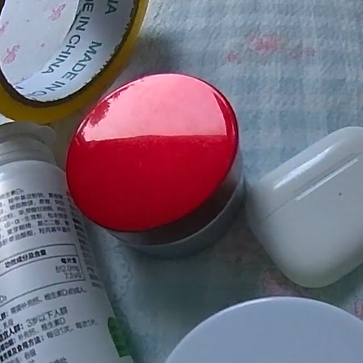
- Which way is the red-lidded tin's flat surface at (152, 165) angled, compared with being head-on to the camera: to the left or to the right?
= To the left
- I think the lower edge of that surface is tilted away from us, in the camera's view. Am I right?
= No
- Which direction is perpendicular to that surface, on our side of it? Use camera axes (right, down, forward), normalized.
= [-0.23, -0.36, -0.90]
